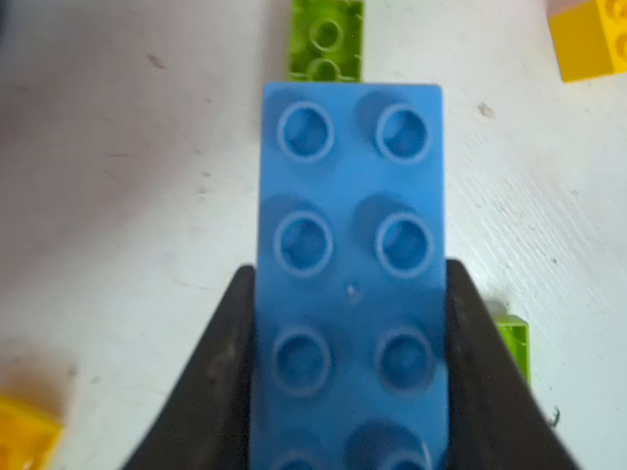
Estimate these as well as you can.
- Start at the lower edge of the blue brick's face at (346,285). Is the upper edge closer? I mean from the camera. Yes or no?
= yes
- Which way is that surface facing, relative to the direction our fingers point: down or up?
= up
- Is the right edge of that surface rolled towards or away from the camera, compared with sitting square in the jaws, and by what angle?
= 0 degrees
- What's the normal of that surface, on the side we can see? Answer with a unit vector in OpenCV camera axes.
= [-0.03, 0.22, -0.97]
